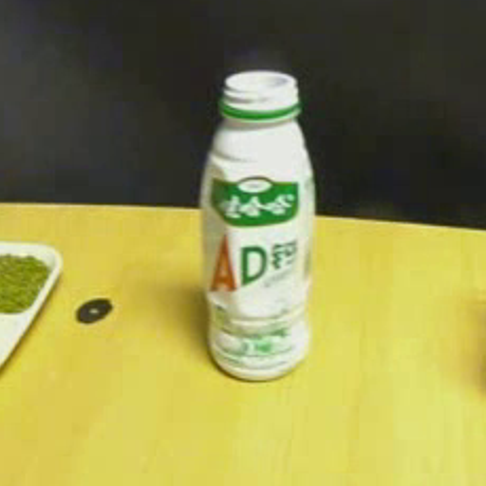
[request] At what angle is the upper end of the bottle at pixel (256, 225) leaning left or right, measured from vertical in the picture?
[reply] 0 degrees
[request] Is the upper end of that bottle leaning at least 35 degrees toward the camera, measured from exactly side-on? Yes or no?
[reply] no
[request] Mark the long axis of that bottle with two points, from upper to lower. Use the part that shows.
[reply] (261, 70) and (260, 381)
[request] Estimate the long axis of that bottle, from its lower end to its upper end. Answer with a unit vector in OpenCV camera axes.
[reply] (-0.02, -0.91, -0.41)
